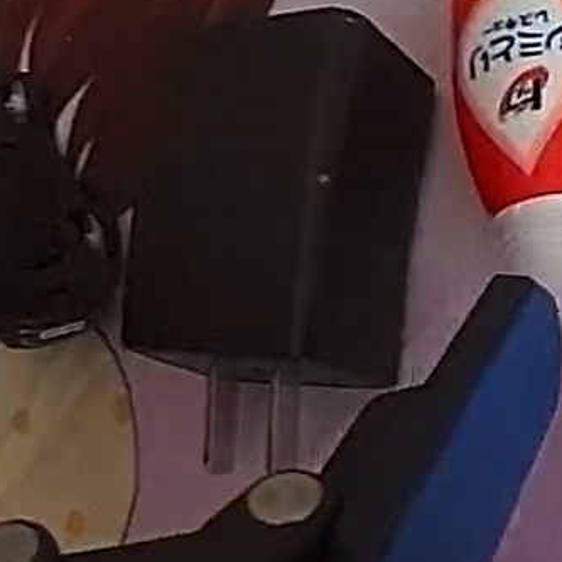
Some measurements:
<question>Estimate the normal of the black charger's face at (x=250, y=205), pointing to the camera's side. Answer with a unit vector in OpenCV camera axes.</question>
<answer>(-0.58, -0.19, -0.79)</answer>
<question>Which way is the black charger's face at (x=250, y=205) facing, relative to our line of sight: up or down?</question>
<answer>up</answer>
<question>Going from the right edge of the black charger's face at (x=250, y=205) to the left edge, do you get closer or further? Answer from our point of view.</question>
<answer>further</answer>
